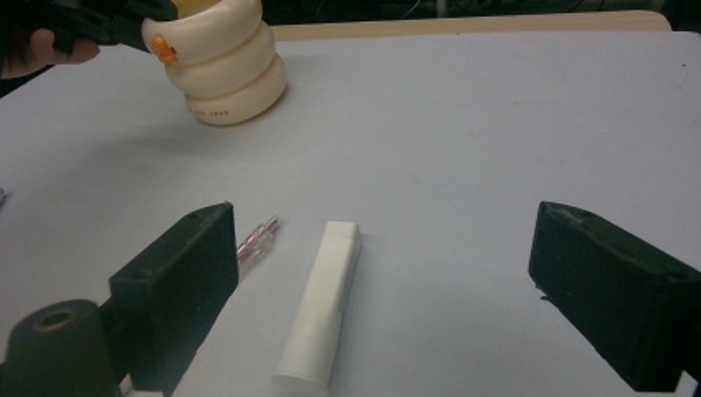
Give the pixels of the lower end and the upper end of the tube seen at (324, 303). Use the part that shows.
(296, 395) and (348, 221)
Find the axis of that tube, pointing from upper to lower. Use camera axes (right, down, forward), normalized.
(-0.22, 0.72, -0.65)
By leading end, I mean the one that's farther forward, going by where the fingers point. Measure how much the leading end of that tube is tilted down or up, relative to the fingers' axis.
Up by 31°.
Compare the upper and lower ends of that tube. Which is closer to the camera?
Lower.
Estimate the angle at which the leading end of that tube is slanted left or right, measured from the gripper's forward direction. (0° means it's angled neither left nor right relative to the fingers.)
Right by 15°.
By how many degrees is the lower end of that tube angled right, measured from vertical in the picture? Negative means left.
-16
